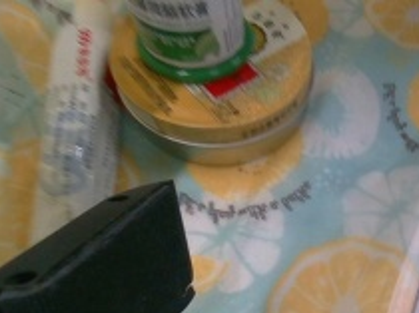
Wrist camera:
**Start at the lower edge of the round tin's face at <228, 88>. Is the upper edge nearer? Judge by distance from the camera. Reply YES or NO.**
NO

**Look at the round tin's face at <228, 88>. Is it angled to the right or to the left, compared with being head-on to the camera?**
to the left

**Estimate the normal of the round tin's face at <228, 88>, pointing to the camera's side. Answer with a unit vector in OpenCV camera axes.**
[-0.16, -0.56, -0.81]

